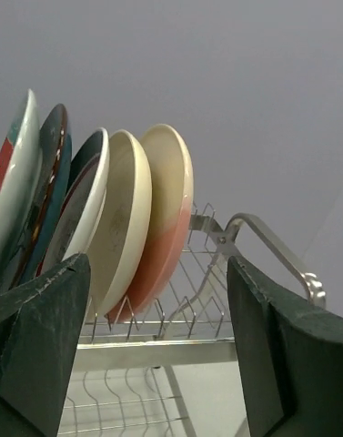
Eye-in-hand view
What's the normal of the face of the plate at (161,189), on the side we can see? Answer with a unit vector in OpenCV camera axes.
x=-0.81, y=-0.27, z=-0.53
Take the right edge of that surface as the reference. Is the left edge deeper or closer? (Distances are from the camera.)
Deeper
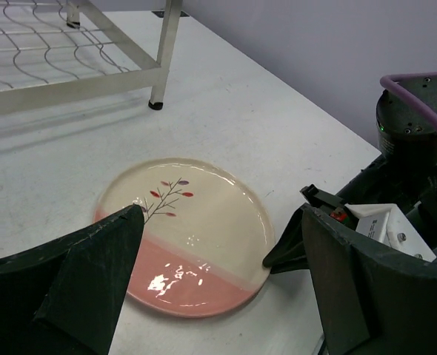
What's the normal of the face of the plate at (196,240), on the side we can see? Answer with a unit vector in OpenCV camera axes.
x=0.29, y=-0.67, z=-0.68
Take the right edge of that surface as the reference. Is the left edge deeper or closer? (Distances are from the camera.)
Closer
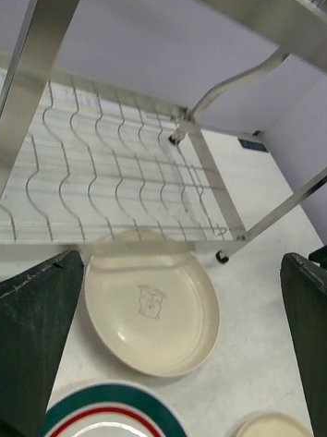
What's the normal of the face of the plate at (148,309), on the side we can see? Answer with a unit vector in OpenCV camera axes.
x=0.53, y=-0.54, z=-0.65
